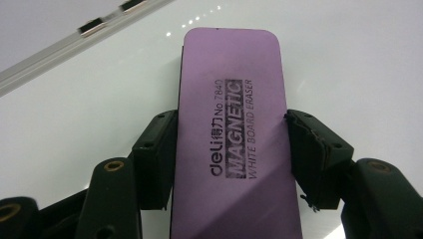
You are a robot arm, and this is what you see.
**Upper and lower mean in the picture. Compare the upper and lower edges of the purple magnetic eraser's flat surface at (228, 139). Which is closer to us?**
the lower edge

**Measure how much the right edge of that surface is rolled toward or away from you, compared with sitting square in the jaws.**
2° away from me

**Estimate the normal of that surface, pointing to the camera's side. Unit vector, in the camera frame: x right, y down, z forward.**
(0.03, -0.35, -0.94)

